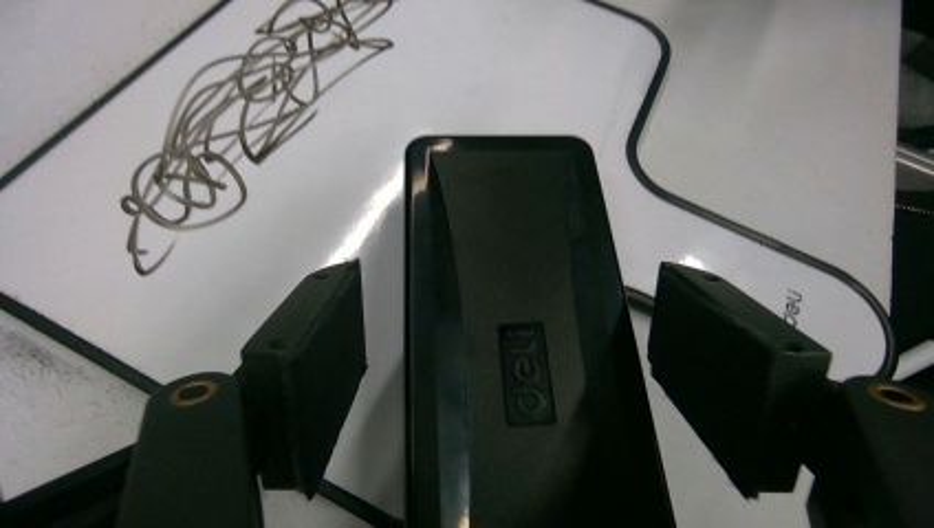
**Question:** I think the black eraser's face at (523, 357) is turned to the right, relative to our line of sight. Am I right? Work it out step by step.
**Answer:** Normal (right, down, forward): (0.08, -0.45, -0.89)
Result: Yes.

